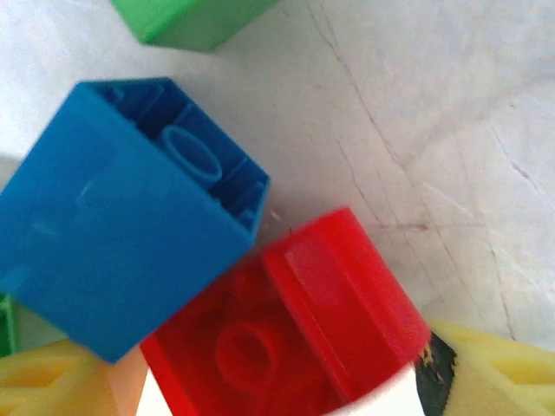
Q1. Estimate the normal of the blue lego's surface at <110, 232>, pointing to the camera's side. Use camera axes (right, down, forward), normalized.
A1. (0.02, 0.31, -0.95)

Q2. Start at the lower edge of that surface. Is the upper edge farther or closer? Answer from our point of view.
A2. closer

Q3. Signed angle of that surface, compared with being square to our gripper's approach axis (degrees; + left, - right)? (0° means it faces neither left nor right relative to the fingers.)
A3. -1

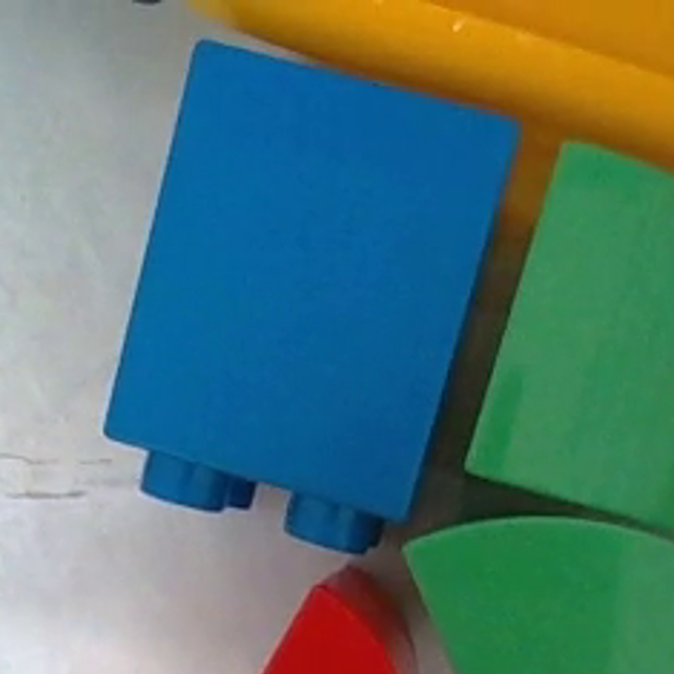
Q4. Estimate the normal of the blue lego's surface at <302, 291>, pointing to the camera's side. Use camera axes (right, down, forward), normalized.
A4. (-0.12, -0.12, -0.99)

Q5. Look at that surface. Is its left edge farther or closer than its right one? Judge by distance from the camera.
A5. farther

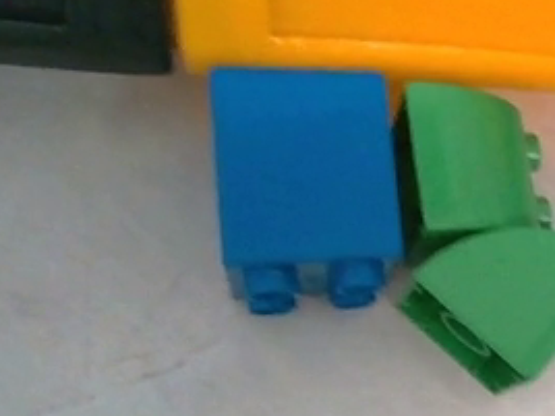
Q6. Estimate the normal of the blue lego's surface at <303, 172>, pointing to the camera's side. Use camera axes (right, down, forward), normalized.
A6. (-0.01, -0.29, -0.96)

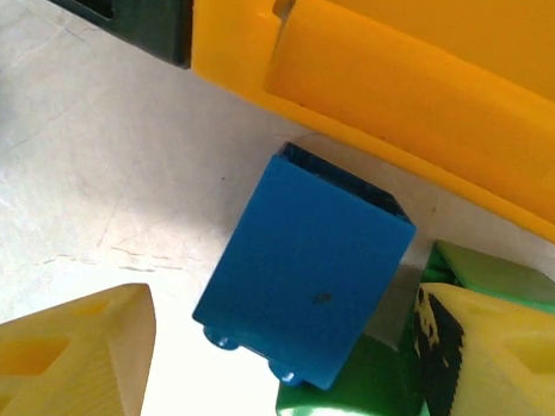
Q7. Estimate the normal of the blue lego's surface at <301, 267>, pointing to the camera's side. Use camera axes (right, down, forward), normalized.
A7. (-0.08, 0.23, -0.97)

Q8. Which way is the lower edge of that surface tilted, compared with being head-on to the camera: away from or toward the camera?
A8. away

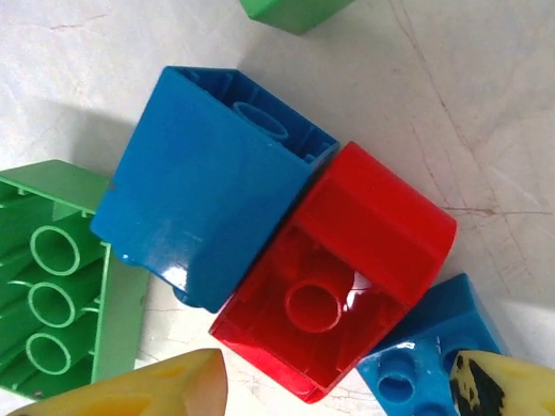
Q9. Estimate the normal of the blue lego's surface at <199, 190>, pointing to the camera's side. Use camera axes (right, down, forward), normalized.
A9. (-0.27, 0.28, -0.92)

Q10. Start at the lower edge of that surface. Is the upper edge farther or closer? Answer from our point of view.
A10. closer

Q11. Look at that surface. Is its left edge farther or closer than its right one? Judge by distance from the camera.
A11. farther

